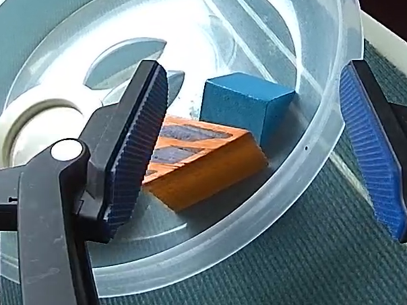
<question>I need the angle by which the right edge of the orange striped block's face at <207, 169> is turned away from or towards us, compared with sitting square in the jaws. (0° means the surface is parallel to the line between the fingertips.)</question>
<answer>Away by 27 degrees.</answer>
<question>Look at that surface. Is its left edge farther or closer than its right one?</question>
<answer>Closer.</answer>
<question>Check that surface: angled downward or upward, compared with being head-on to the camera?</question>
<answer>Down.</answer>
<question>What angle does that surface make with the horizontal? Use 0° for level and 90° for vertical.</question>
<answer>86 degrees.</answer>
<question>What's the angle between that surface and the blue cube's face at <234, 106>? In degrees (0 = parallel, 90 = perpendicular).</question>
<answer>63 degrees.</answer>
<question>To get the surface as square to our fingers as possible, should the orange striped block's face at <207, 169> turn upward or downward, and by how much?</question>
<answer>Turn it up by 11 degrees.</answer>
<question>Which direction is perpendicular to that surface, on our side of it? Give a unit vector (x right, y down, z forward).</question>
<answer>(0.36, 0.72, -0.60)</answer>
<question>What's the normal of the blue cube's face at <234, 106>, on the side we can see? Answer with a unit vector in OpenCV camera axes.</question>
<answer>(-0.49, 0.15, -0.86)</answer>
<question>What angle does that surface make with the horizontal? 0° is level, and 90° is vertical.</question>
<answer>36 degrees.</answer>
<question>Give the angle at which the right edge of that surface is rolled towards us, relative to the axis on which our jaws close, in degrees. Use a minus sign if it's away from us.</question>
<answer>22</answer>
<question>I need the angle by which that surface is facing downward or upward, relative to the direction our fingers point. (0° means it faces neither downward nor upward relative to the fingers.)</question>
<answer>Up by 31 degrees.</answer>
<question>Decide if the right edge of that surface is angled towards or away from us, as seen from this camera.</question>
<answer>Towards.</answer>
